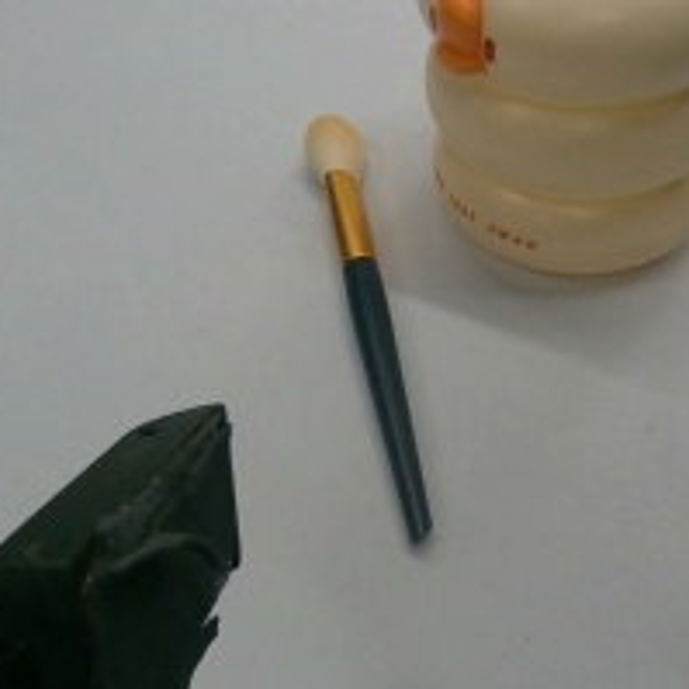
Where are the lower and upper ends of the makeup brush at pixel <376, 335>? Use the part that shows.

<421, 541> and <327, 115>

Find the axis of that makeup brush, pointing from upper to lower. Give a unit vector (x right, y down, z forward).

(0.15, 0.79, -0.59)

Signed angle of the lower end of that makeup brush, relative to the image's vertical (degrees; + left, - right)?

-12

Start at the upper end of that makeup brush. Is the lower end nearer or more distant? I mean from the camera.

Nearer.

